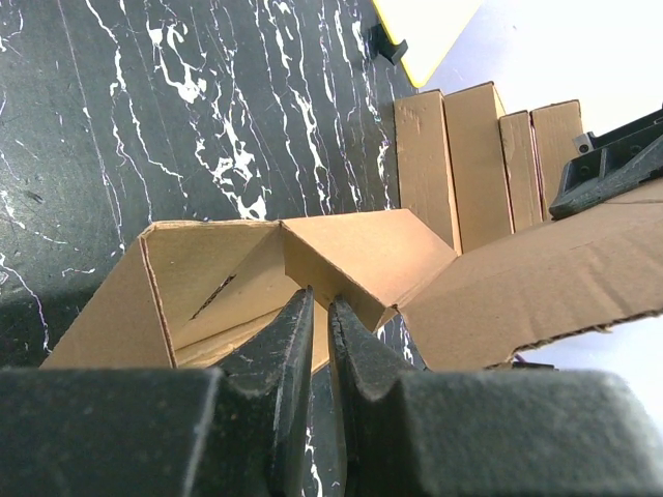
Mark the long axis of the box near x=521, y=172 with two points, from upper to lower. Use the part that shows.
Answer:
x=512, y=113 and x=530, y=229
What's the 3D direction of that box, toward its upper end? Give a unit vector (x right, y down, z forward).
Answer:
(-0.19, -0.98, -0.10)
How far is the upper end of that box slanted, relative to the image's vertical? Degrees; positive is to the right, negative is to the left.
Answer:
-8
